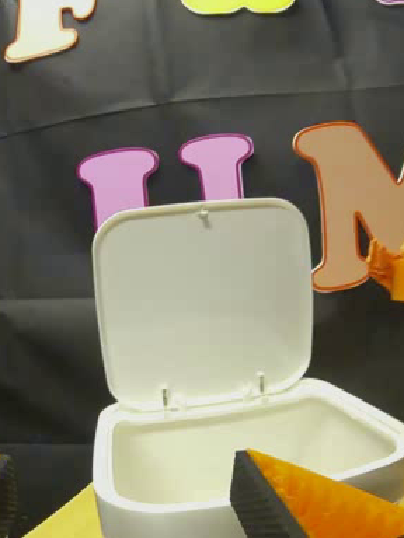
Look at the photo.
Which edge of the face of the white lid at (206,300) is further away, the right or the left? Right
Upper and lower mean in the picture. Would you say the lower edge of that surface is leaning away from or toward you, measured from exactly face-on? Away
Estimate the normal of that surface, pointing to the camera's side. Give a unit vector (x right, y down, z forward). (0.23, 0.10, -0.97)
